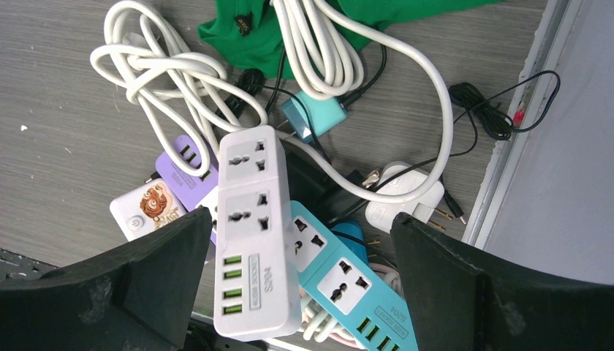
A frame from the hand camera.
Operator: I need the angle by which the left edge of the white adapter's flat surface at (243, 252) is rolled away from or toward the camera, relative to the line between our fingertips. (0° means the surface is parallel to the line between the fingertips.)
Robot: away by 10 deg
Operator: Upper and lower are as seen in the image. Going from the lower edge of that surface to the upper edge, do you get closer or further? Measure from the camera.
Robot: further
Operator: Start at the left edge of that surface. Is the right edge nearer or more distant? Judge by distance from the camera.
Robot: nearer
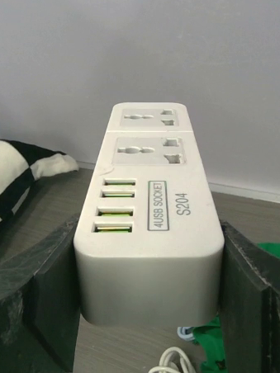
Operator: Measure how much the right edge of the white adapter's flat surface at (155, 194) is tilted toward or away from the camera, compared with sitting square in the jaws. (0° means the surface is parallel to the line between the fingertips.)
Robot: 0 deg
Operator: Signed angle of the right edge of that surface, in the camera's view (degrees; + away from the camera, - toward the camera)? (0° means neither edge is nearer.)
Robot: -1
